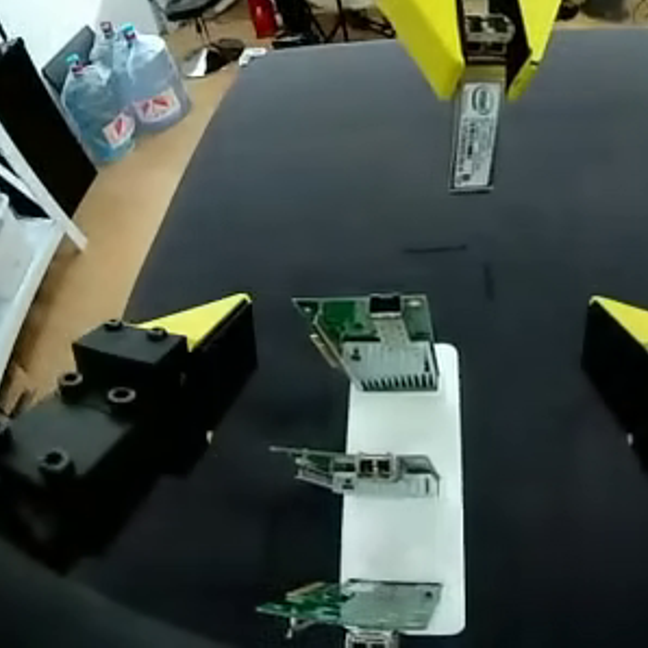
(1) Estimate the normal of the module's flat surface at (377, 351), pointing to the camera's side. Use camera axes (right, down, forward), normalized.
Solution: x=-0.05, y=0.87, z=-0.48
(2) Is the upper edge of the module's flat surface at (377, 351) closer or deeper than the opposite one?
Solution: closer
